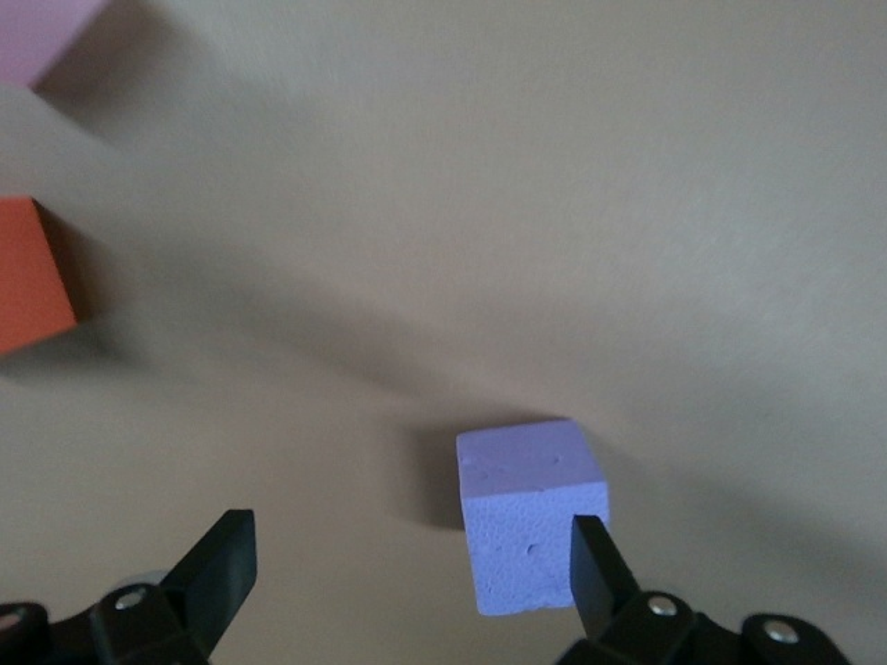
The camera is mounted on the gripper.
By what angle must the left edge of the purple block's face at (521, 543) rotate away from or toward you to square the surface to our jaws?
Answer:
0°
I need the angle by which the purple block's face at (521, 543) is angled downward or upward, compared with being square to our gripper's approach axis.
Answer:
12° down
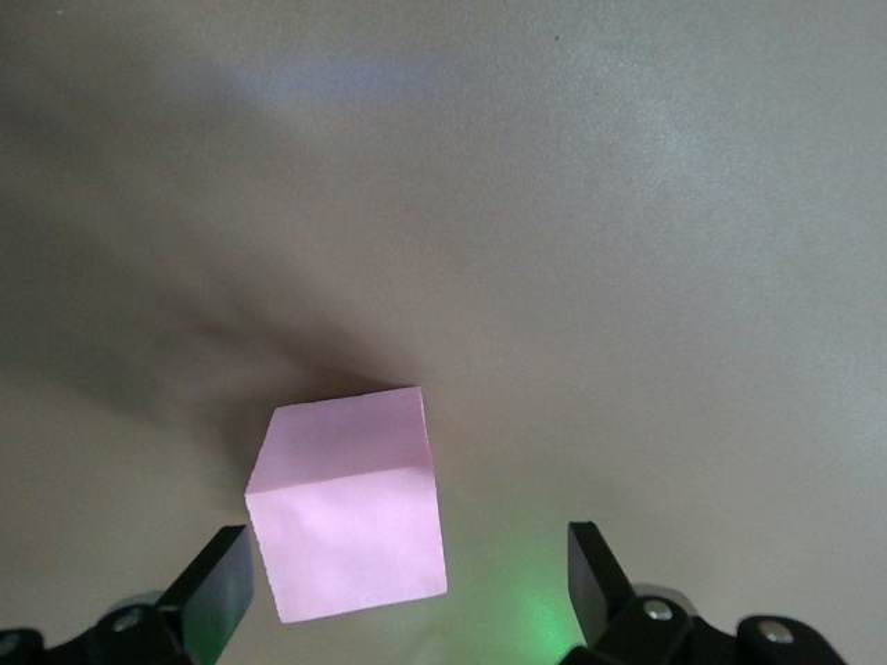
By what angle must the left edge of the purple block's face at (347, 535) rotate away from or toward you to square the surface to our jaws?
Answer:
Turn it 6° away from me
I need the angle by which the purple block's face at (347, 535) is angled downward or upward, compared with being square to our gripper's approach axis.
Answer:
14° down
